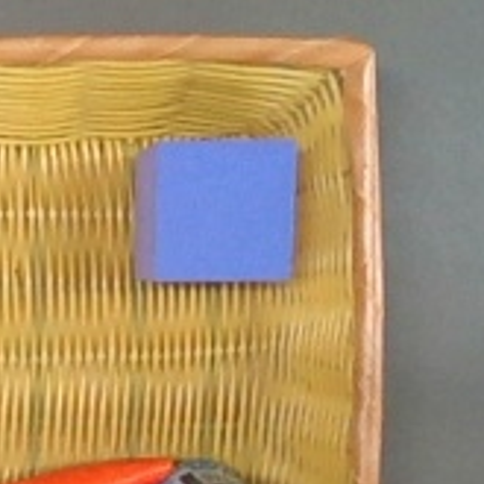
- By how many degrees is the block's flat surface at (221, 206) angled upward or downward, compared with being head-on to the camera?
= up by 3 deg
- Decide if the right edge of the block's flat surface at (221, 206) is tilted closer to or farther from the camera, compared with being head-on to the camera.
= farther
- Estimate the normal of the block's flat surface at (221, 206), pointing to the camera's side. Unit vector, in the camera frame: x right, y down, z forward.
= (0.22, -0.02, -0.97)
